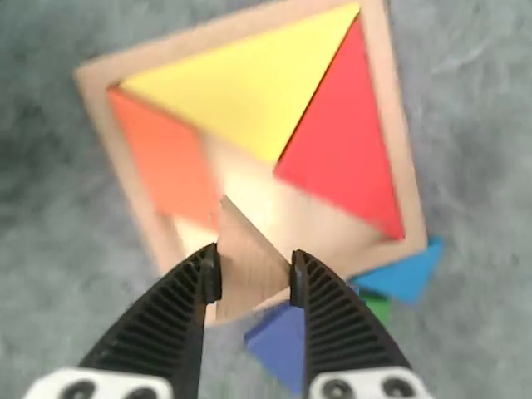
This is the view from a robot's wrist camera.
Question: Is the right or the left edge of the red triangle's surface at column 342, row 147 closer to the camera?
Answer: left

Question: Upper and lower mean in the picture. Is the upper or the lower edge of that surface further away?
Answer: lower

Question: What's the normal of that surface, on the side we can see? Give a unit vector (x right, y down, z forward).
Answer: (0.10, 0.28, -0.95)

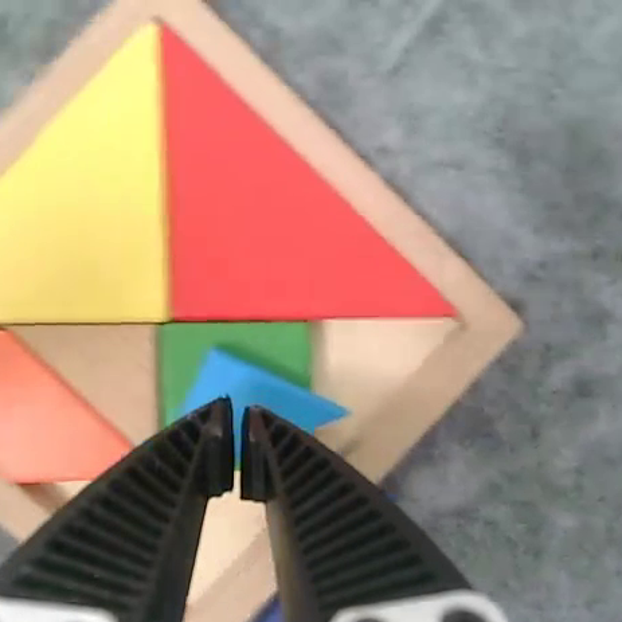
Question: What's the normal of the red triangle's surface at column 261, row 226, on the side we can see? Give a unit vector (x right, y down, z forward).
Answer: (0.09, 0.02, -1.00)

